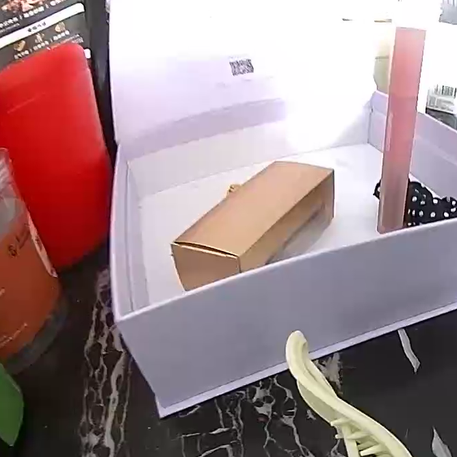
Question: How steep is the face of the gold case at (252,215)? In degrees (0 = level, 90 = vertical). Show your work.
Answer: Normal (right, down, forward): x=-0.15, y=-0.83, z=-0.54
Up: x=-0.18, y=-0.83, z=-0.53
Result: 2°

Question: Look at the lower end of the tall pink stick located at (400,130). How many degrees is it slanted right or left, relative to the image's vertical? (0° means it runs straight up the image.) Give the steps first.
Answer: Ends: lower (389,234); upper (410,27)
Result: left by 6°

